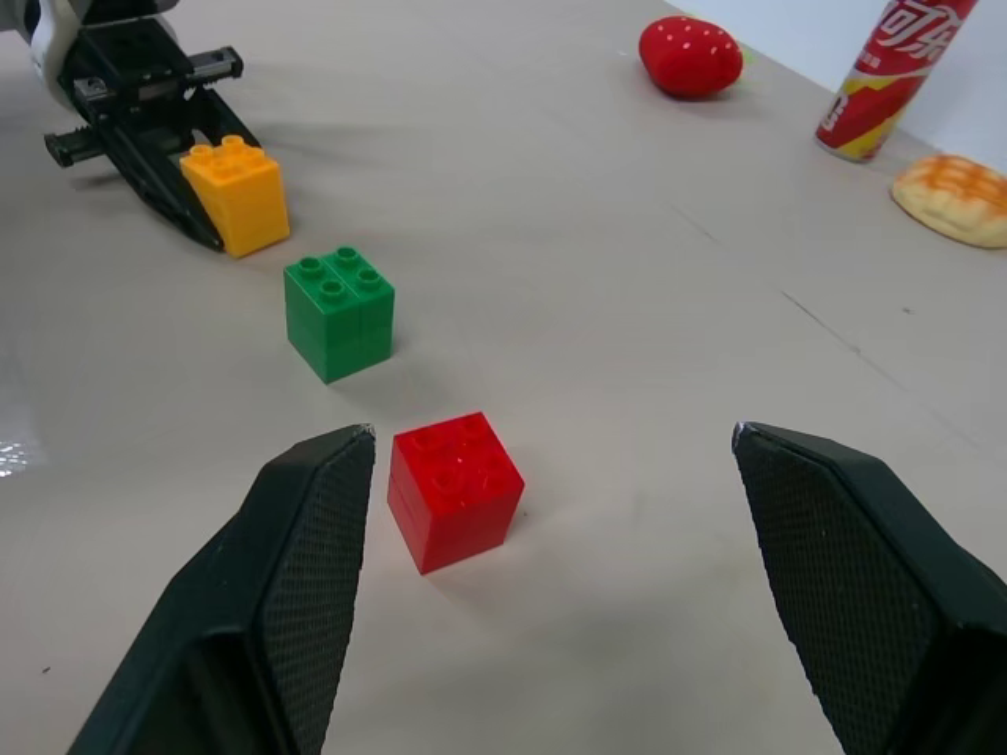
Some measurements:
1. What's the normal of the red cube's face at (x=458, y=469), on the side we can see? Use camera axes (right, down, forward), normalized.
[0.14, -0.67, -0.73]
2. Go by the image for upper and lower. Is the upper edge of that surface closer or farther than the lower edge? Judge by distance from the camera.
farther
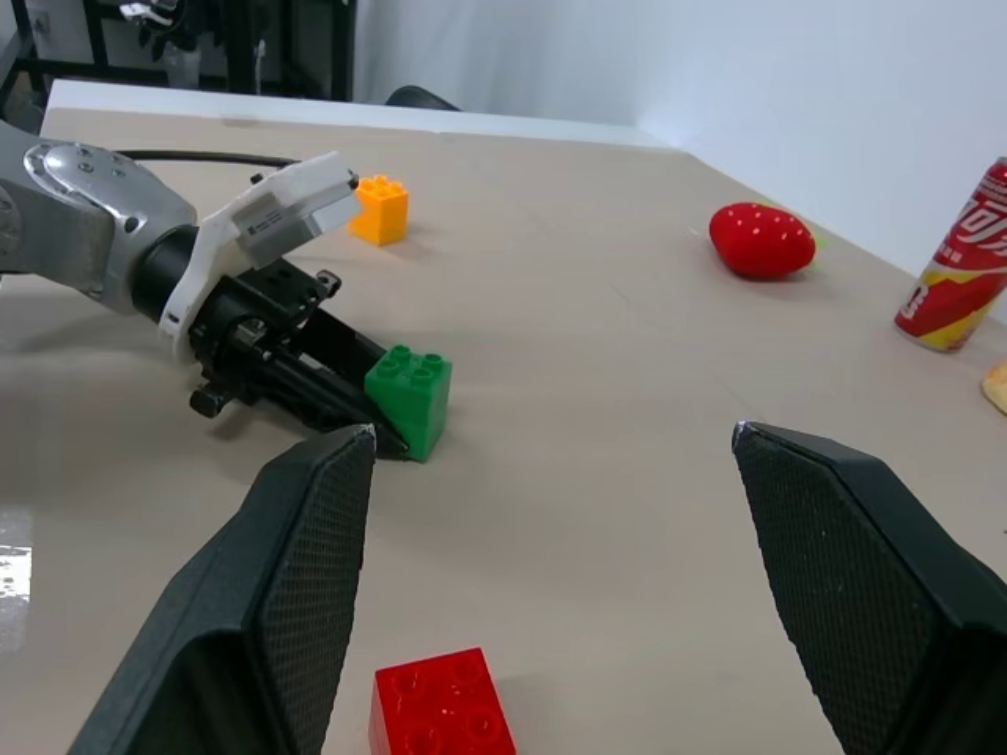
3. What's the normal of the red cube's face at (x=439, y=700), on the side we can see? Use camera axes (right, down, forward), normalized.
[0.15, -0.82, -0.56]
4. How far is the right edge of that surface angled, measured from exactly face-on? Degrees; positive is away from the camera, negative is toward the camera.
5
